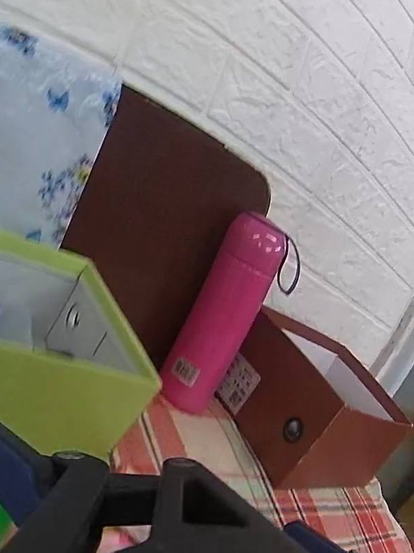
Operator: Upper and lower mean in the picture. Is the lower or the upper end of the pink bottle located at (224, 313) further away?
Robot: the lower end
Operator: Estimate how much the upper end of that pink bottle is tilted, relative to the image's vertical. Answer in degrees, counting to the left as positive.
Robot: -26
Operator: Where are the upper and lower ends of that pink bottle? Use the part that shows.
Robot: (265, 218) and (174, 405)
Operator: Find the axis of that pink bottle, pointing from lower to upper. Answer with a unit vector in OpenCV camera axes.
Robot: (0.44, -0.88, -0.16)
